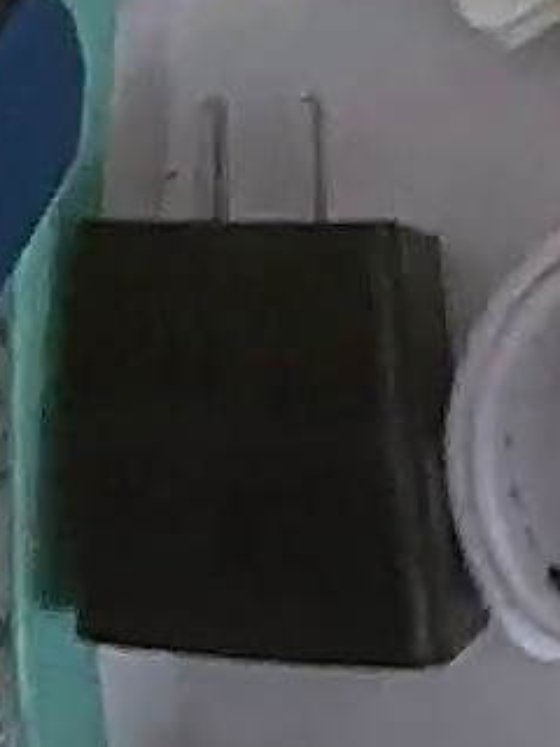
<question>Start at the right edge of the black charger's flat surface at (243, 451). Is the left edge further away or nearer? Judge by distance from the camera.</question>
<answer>further away</answer>
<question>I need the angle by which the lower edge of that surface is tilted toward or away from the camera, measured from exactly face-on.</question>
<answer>away by 4 deg</answer>
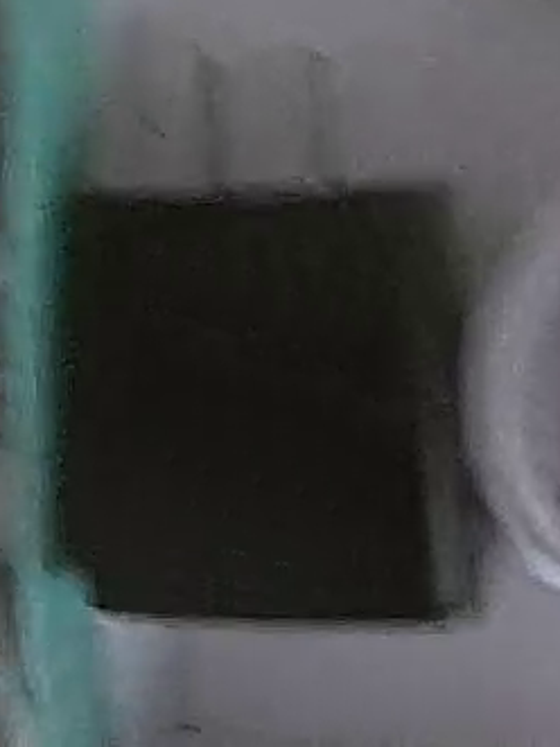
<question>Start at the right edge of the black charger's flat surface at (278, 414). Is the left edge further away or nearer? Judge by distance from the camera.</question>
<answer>further away</answer>
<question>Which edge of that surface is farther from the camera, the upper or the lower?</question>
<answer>lower</answer>
